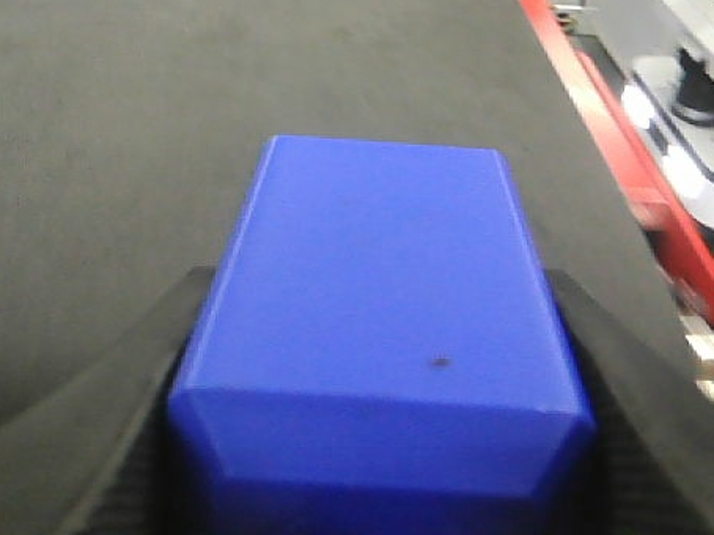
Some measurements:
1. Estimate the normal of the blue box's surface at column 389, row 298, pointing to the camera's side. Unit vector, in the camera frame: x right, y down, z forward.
(0.06, -0.82, -0.56)
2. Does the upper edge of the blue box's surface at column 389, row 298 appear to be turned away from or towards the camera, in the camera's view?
Away.
